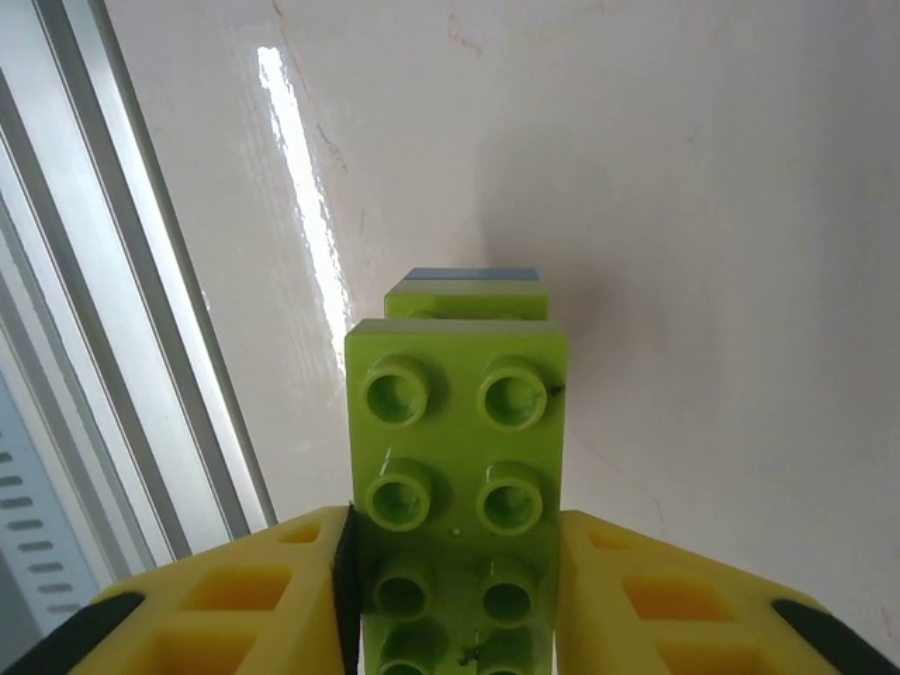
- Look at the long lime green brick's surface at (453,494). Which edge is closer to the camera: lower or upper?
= upper
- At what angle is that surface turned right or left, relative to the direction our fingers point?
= 4 degrees left
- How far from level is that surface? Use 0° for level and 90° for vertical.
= 8 degrees
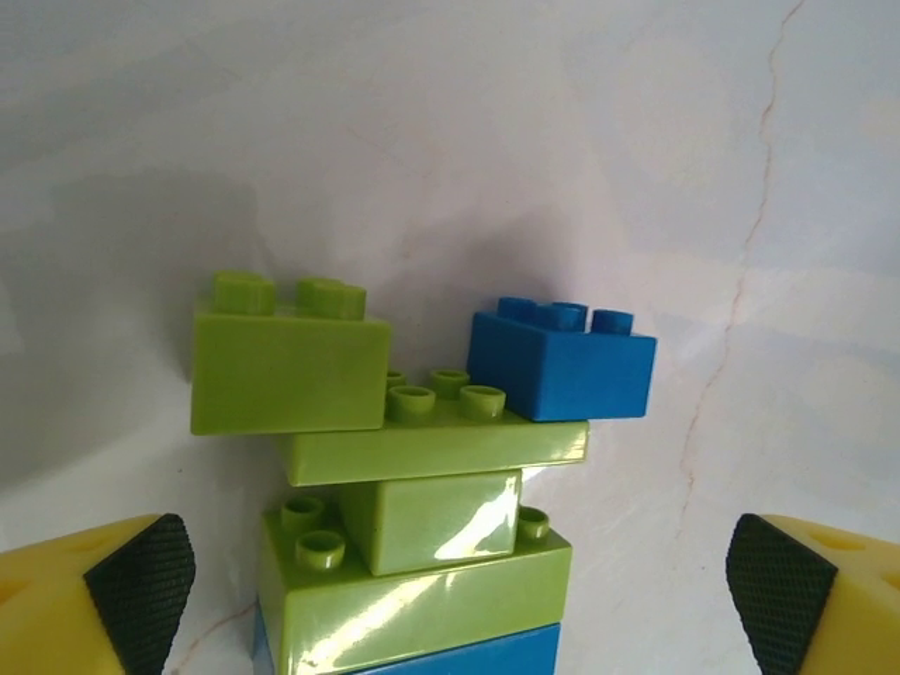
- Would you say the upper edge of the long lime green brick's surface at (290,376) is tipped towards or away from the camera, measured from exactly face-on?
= towards
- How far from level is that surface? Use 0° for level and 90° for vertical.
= 2 degrees
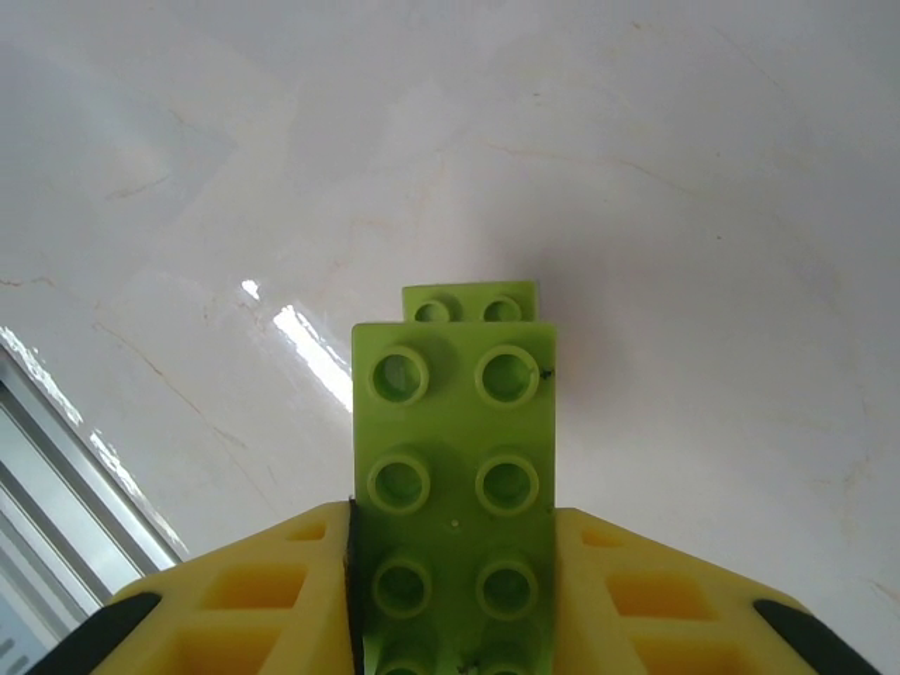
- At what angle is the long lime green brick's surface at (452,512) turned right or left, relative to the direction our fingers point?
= 2 degrees left
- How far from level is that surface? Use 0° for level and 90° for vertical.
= 11 degrees
